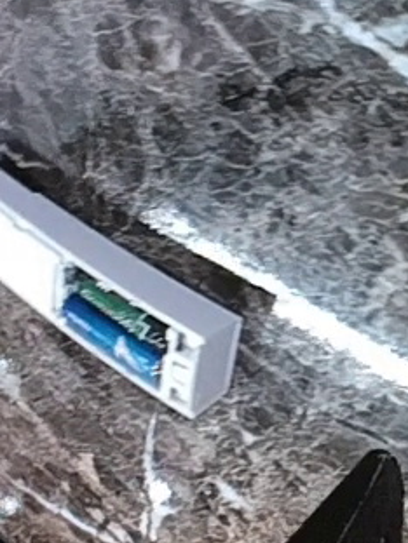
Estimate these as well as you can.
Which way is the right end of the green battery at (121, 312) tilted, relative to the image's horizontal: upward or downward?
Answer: Down.
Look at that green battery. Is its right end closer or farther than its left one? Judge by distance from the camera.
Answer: Closer.
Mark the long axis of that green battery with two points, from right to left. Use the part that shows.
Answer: (169, 343) and (74, 279)
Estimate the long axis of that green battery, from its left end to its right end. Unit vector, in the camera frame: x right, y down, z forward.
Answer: (0.78, 0.41, -0.47)
